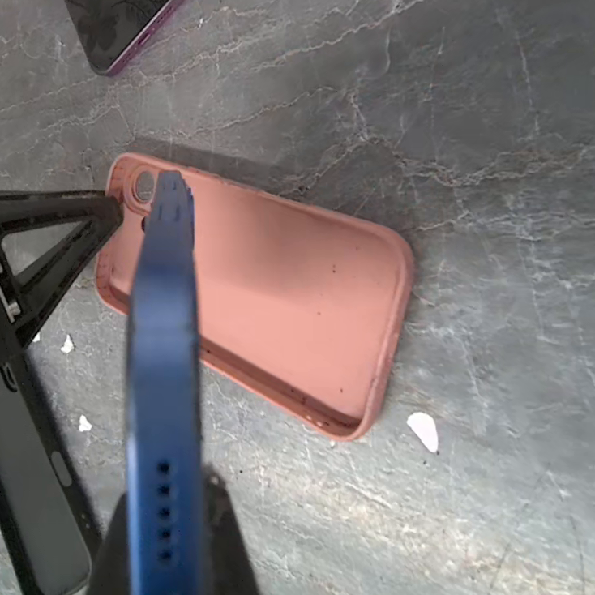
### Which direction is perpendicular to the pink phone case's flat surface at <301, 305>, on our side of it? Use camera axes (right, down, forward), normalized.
[-0.46, 0.09, -0.88]

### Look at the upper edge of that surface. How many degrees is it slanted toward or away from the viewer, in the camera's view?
6° toward

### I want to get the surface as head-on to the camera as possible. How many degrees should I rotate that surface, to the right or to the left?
turn it 27° right

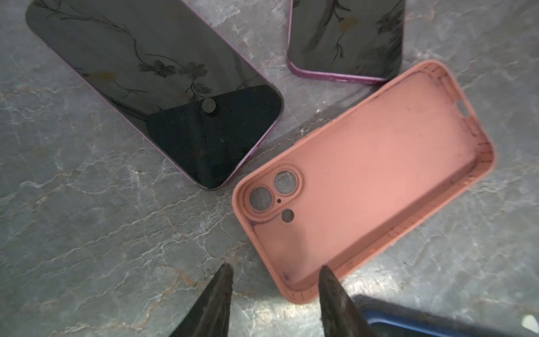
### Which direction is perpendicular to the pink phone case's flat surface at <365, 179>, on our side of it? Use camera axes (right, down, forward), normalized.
[0.00, -0.05, -1.00]

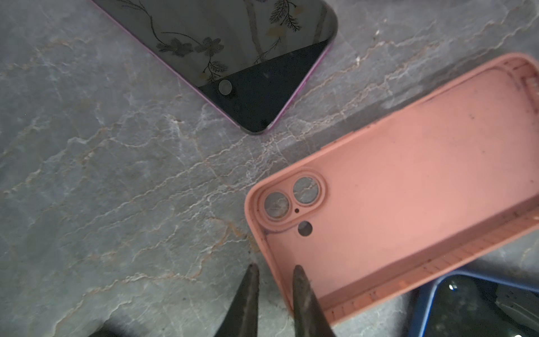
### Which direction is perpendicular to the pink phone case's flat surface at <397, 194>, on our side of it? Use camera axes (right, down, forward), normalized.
[-0.10, 0.02, -0.99]

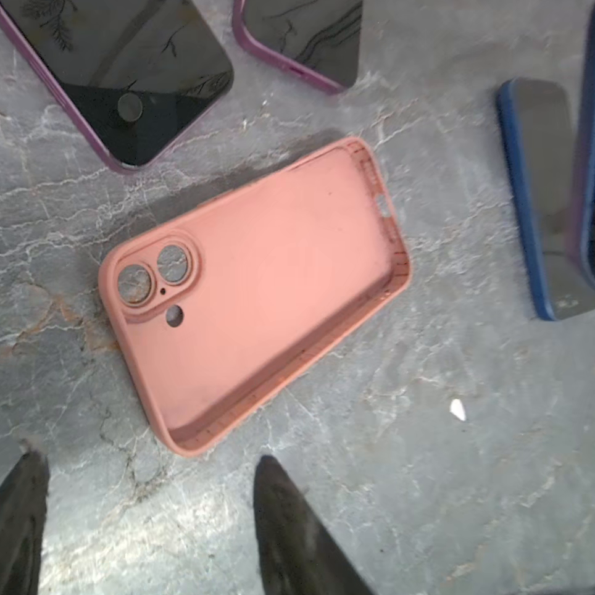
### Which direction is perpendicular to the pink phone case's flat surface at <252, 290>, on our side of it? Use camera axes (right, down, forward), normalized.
[0.68, -0.04, -0.73]

